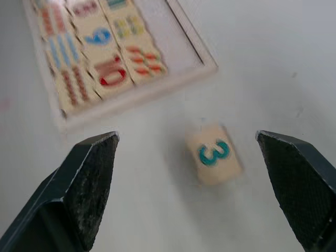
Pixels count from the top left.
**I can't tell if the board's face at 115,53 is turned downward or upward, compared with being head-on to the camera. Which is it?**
upward

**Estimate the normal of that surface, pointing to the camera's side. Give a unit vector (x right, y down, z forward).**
x=-0.01, y=-0.31, z=-0.95

